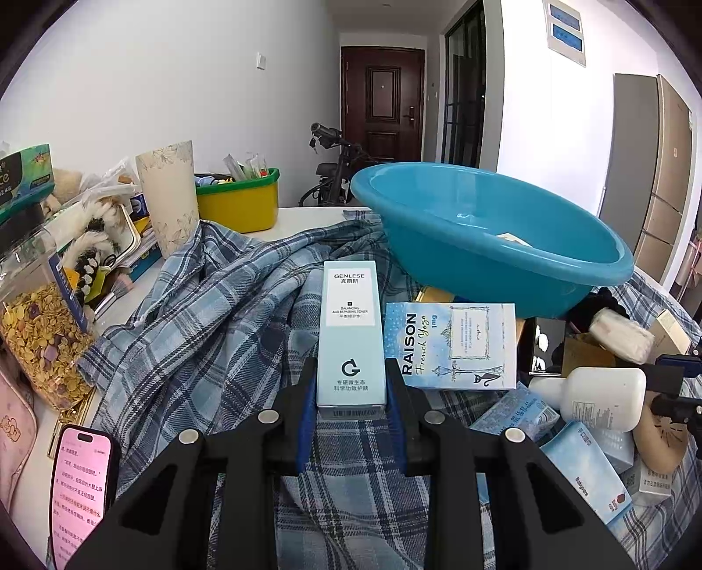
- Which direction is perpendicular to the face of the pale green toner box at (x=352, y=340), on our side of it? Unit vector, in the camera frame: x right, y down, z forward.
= (0.00, -0.65, -0.76)
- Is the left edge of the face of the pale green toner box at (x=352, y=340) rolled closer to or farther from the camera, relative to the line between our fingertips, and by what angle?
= Farther by 1°
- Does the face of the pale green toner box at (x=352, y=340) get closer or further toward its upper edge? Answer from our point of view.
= Further
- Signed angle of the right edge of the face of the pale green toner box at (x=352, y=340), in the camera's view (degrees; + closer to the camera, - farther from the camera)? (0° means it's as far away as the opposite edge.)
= -1
